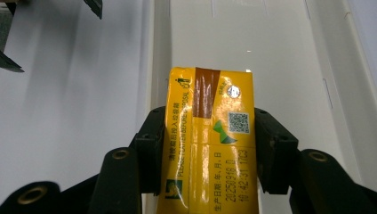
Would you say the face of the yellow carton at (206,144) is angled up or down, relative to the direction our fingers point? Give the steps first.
Normal (right, down, forward): x=0.00, y=-0.37, z=-0.93
Fingers: x=-0.01, y=-0.31, z=0.95
Result: Up

